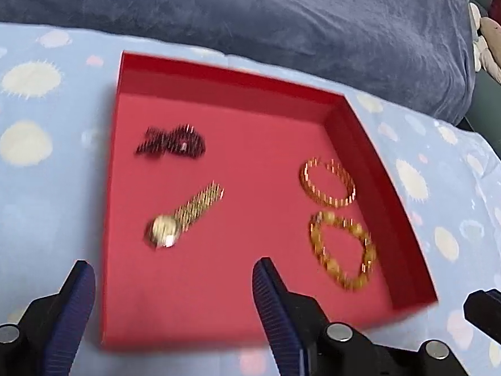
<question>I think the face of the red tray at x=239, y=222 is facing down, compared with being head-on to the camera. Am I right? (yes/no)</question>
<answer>no</answer>
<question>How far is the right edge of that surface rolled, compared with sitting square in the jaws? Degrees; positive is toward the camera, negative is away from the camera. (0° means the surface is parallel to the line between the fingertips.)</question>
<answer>-11</answer>
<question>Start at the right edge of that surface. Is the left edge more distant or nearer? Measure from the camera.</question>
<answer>nearer</answer>
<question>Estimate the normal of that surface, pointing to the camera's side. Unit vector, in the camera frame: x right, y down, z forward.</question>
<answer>(0.37, -0.59, -0.72)</answer>
